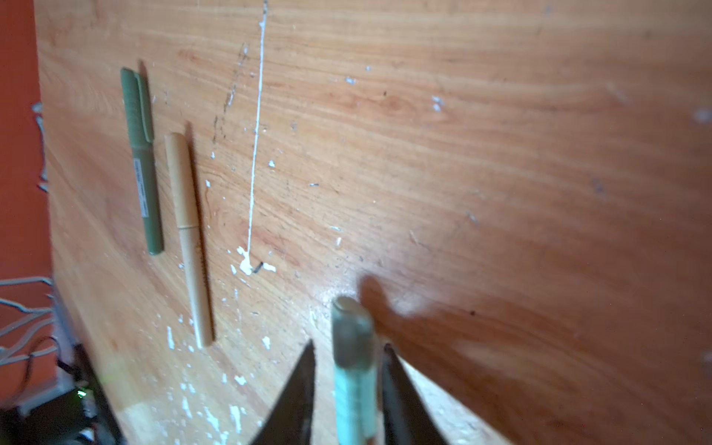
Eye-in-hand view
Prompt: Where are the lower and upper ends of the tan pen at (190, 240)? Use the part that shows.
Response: (205, 347) and (175, 132)

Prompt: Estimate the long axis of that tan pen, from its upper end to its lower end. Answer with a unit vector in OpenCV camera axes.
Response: [0.09, 0.99, 0.12]

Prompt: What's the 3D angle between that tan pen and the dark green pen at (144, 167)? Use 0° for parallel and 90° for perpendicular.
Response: 3 deg

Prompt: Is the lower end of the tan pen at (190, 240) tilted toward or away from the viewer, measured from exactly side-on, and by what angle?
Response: 7 deg away

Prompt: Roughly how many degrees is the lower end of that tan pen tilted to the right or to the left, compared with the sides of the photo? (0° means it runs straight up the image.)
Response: 8 deg right

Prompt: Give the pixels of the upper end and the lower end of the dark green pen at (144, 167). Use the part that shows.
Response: (132, 69) and (155, 254)

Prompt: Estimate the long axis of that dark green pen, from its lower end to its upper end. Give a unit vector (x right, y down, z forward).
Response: [-0.04, -0.99, -0.13]

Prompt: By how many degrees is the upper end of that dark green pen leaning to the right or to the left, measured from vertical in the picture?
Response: 7 deg left

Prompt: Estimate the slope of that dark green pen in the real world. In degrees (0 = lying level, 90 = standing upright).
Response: 1 deg

